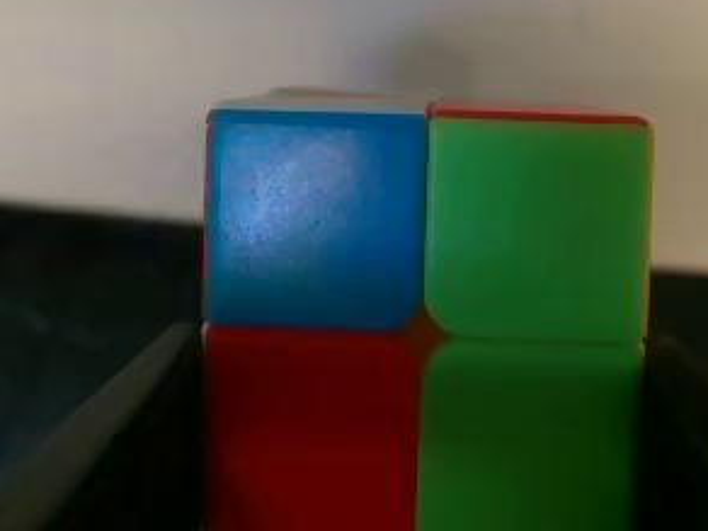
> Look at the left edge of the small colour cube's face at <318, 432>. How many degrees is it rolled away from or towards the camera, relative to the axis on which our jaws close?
3° towards the camera
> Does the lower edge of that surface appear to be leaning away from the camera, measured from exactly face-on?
yes
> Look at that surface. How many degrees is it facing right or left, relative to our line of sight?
9° left
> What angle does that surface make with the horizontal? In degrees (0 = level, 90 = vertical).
22°
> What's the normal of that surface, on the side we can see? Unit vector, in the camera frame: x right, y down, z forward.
x=-0.11, y=0.27, z=-0.96
